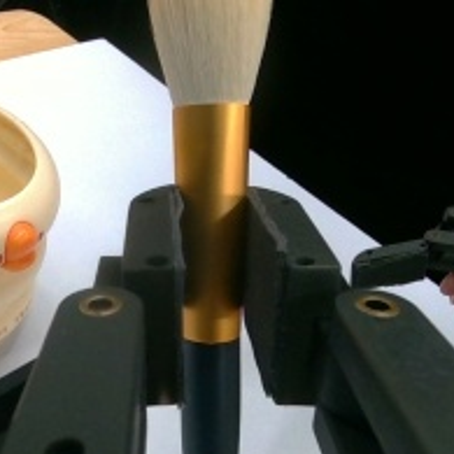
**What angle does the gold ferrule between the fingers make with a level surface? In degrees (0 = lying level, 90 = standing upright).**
46 deg

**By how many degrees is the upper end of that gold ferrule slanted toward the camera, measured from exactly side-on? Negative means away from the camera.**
5

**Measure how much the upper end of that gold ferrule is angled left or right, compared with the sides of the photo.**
left by 2 deg

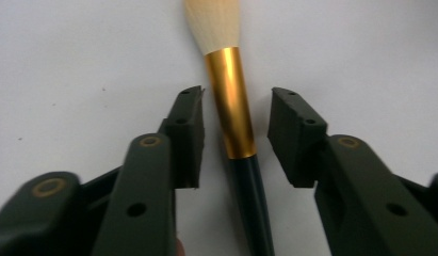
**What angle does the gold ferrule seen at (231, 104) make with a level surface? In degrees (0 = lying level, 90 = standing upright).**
4 deg

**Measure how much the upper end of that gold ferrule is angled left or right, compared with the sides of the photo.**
left by 12 deg

